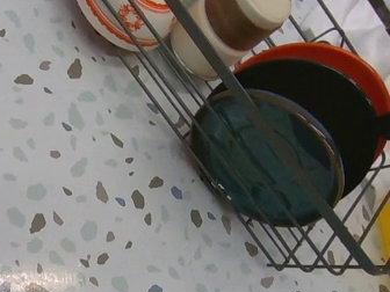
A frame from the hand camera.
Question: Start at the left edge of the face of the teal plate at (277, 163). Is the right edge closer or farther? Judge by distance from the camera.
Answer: closer

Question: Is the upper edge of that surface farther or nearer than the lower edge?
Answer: nearer

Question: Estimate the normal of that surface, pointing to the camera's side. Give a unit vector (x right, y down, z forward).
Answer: x=-0.59, y=0.54, z=-0.60

